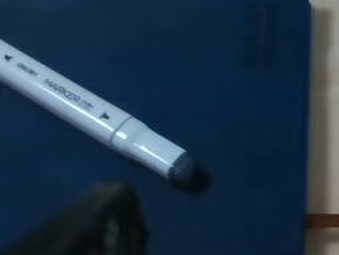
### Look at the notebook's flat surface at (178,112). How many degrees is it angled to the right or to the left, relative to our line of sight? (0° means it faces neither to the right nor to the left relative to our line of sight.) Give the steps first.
Normal (right, down, forward): (-0.19, -0.50, -0.84)
Result: 12° left

